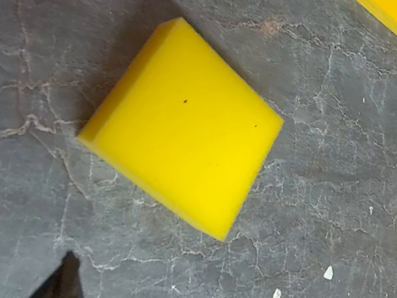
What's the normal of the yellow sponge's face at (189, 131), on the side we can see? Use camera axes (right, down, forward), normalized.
[0.48, 0.12, -0.87]

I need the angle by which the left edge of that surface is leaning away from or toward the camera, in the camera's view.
toward by 28°

